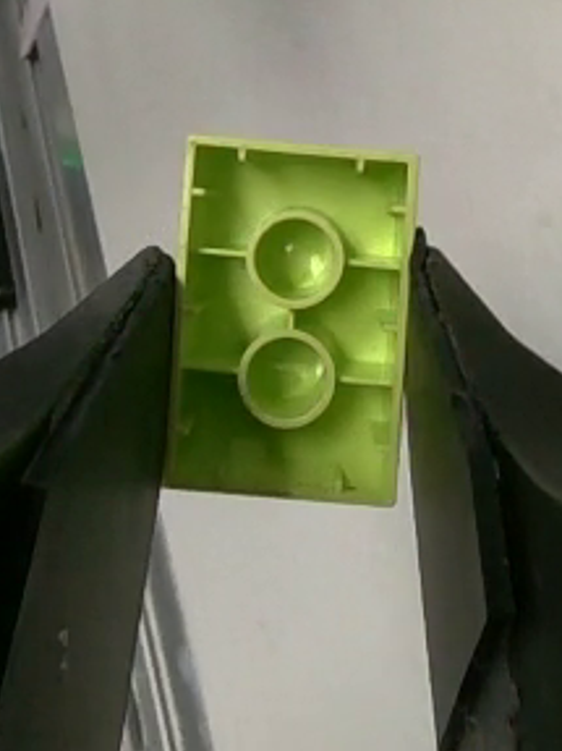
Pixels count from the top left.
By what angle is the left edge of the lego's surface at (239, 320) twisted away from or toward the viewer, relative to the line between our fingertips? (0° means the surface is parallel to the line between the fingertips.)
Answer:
Toward the viewer by 1°
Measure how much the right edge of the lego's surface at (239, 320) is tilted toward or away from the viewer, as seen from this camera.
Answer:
Toward the viewer by 4°
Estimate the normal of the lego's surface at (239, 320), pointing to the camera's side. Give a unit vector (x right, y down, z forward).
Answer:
x=-0.03, y=0.03, z=-1.00
